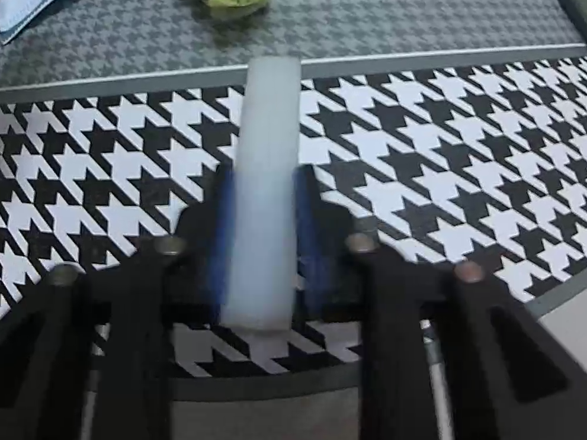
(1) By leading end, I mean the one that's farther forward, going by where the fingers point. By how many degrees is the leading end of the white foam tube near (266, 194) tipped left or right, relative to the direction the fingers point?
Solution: Right by 4 deg
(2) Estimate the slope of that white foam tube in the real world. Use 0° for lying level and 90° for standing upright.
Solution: 3 deg
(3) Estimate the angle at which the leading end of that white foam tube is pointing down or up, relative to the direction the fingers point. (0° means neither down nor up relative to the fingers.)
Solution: Up by 34 deg
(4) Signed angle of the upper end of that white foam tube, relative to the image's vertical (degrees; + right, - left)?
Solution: 3
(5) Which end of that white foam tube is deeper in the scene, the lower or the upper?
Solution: Upper
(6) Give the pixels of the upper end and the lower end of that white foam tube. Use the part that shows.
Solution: (274, 56) and (258, 330)
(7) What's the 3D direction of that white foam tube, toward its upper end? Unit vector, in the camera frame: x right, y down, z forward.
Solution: x=0.02, y=-0.94, z=0.33
